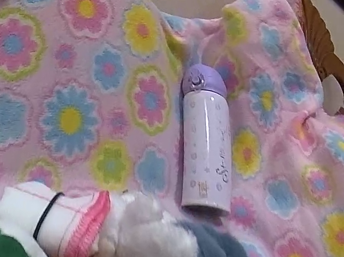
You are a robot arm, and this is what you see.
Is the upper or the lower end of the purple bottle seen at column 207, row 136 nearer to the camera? lower
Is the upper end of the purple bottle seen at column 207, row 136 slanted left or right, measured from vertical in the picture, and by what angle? 2 deg left
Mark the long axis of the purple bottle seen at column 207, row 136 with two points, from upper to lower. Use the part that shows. column 201, row 64 and column 206, row 209
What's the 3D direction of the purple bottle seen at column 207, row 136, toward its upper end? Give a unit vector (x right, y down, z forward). (0.05, -0.91, 0.42)
